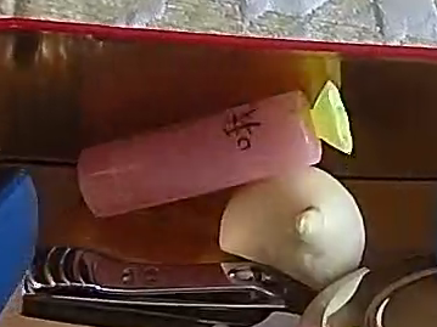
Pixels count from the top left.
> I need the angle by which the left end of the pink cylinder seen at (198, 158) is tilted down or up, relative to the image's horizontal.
15° down
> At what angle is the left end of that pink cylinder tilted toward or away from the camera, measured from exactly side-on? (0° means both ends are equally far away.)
15° away
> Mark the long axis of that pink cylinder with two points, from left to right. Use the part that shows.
(80, 189) and (316, 126)
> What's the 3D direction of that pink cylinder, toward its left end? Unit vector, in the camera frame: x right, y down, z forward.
[-0.94, 0.25, 0.24]
